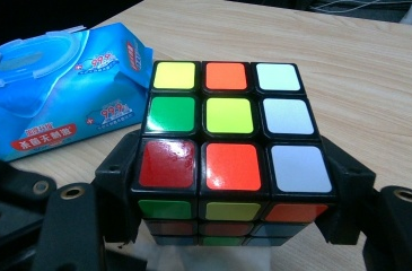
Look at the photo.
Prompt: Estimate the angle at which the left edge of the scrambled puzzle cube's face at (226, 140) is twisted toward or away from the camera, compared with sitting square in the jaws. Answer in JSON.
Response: {"direction": "none", "degrees": 0}

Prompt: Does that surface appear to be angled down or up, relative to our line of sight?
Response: up

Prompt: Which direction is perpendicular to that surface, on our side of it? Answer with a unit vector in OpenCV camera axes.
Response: [0.04, -0.56, -0.83]

